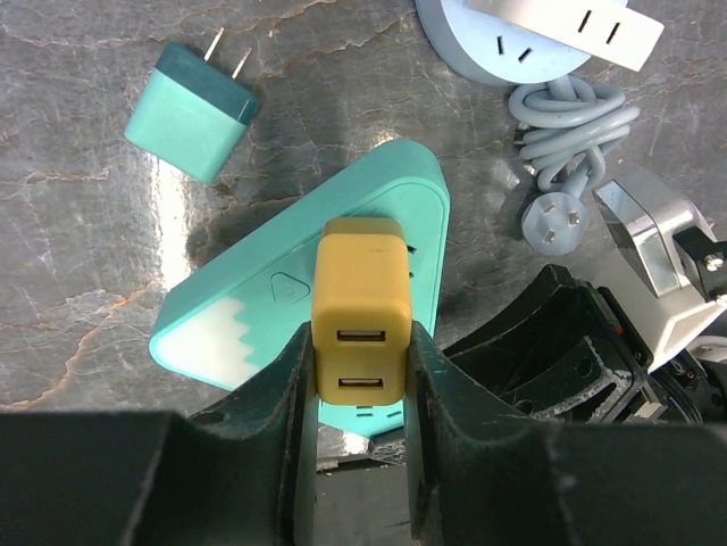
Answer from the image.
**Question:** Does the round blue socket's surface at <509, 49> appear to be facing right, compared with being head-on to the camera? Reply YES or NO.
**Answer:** YES

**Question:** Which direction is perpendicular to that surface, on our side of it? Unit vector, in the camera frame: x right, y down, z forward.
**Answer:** (0.20, 0.42, -0.89)

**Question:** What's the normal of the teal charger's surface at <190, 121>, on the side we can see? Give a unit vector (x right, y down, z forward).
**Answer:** (0.24, 0.43, -0.87)

